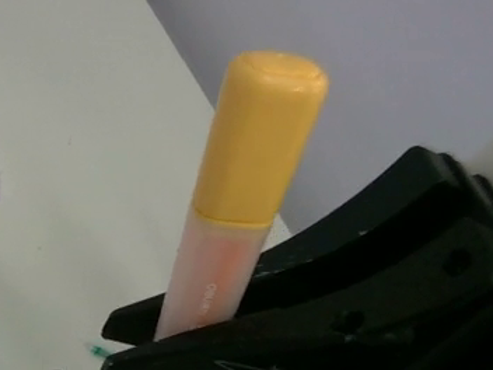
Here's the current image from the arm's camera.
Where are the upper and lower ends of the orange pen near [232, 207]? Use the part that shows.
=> [284, 51] and [185, 348]
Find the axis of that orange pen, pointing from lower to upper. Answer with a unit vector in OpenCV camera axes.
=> (0.27, -0.80, -0.54)
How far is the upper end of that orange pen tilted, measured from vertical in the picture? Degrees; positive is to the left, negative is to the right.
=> -19
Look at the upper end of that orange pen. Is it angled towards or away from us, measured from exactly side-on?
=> towards us
